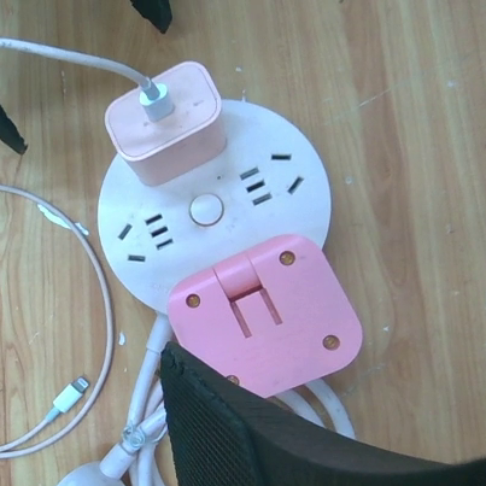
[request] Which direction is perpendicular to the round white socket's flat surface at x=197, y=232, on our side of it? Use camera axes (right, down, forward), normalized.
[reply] x=-0.01, y=-0.14, z=-0.99
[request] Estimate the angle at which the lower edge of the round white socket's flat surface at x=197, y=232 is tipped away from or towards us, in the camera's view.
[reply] towards by 9 deg
